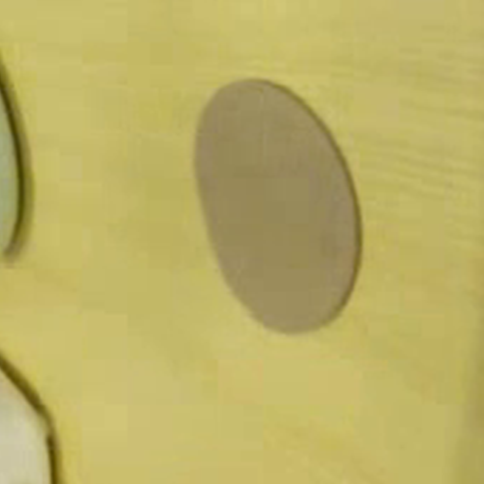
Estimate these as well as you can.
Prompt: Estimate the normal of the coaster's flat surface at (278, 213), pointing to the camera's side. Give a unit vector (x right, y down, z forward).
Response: x=-0.85, y=0.18, z=-0.50

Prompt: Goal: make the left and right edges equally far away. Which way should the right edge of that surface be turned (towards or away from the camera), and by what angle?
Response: Turn it away from the camera by 57 degrees.

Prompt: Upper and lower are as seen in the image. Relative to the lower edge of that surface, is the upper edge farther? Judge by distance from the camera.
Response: No.

